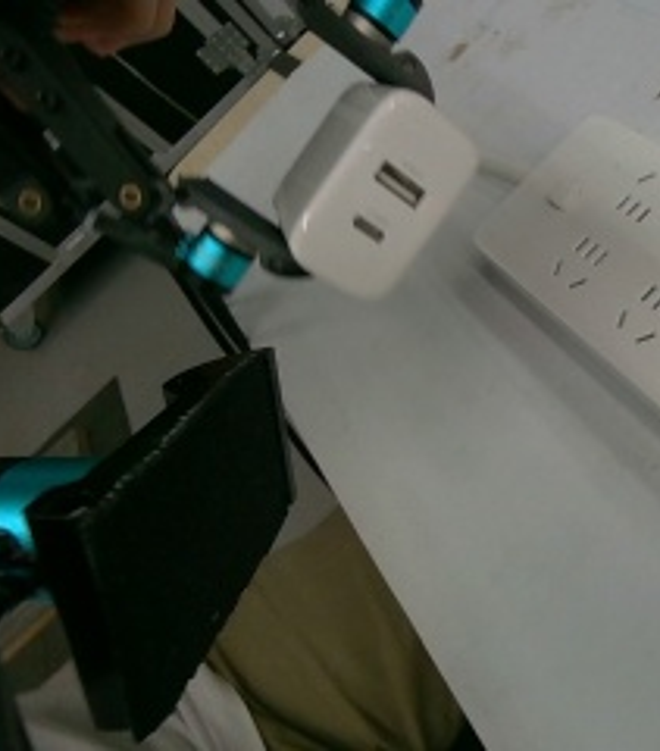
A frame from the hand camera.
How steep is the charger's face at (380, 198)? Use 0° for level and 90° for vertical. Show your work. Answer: Normal (right, down, forward): [0.10, 0.38, -0.92]
Up: [-0.63, -0.42, -0.65]
Result: 68°
